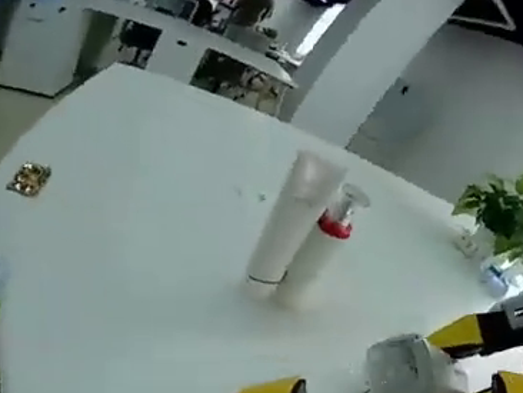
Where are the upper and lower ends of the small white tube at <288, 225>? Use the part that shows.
<327, 158> and <254, 294>

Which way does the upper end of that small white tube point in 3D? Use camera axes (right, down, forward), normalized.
[0.41, -0.83, -0.39]

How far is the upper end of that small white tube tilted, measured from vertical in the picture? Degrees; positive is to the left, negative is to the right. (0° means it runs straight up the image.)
-28

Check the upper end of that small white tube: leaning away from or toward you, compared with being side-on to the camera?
toward

